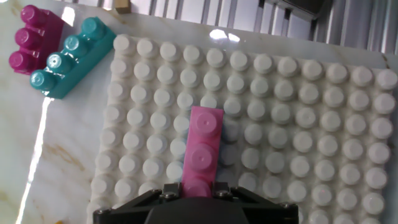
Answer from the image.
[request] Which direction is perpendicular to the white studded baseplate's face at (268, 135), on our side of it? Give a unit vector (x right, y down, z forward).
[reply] [-0.06, -0.06, -1.00]
